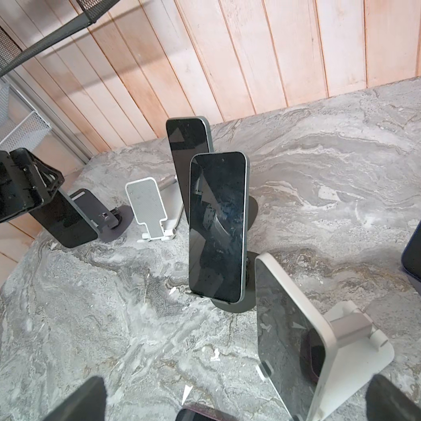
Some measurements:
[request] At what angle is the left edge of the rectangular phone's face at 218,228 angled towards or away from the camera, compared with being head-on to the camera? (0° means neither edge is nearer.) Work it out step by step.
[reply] Normal (right, down, forward): [-0.57, -0.02, -0.82]
Result: 33° away
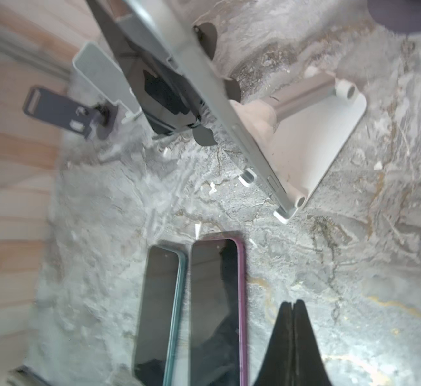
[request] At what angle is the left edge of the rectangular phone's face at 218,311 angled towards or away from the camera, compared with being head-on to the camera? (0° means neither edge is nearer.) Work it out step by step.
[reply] Normal (right, down, forward): [-0.76, -0.11, -0.64]
Result: 48° away
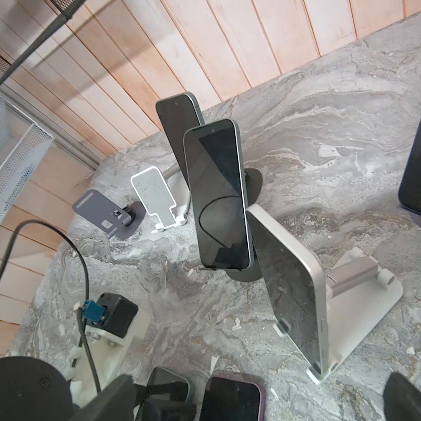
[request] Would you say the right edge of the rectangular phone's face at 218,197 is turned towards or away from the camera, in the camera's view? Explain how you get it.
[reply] Normal (right, down, forward): [-0.63, 0.10, -0.77]
Result: towards
